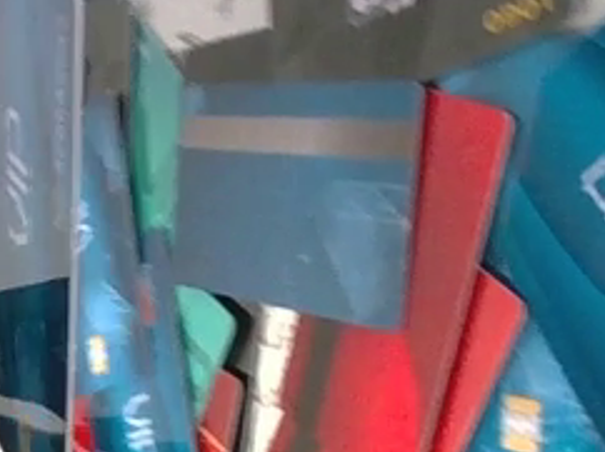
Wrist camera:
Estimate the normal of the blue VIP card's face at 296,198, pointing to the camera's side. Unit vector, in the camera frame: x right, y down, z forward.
x=-0.74, y=-0.04, z=-0.67

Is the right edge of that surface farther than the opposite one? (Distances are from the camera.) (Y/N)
N

